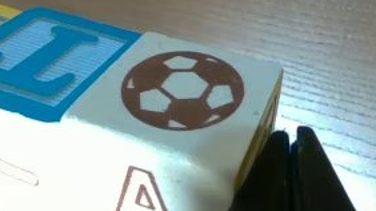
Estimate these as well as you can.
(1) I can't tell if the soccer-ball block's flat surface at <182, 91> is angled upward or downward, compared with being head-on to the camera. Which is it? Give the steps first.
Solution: Normal (right, down, forward): (0.01, -0.73, -0.68)
Result: upward
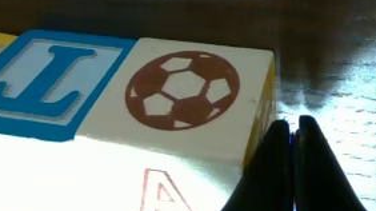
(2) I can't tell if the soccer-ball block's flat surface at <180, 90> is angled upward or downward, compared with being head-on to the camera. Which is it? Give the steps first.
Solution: Normal (right, down, forward): (-0.13, -0.68, -0.72)
Result: upward
